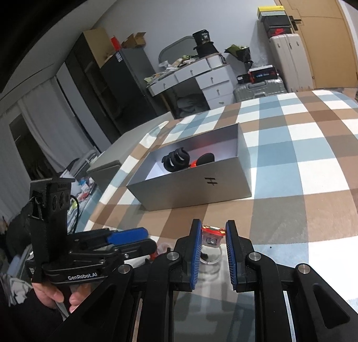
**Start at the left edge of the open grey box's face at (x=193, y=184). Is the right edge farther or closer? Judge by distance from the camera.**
Closer

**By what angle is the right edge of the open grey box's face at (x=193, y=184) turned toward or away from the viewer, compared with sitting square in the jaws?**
Toward by 8°

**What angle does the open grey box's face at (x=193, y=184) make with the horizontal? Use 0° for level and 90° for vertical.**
89°

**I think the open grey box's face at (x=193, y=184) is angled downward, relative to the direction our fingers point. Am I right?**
Yep

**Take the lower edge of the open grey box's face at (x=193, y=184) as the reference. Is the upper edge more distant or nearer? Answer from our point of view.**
Nearer

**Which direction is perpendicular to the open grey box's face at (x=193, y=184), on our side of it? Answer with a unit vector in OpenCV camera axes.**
(-0.30, 0.62, -0.72)

